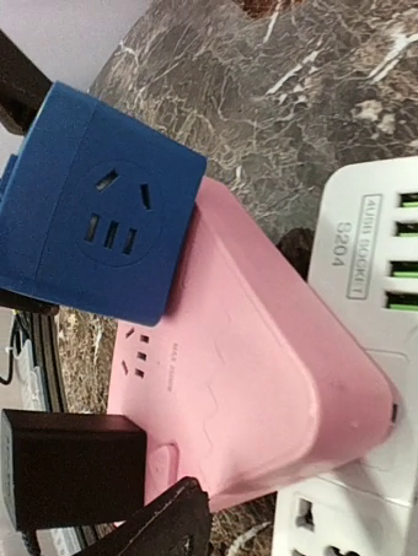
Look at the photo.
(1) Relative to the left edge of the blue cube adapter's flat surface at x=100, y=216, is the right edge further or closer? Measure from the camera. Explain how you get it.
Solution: Normal (right, down, forward): x=0.53, y=0.07, z=-0.84
Result: further
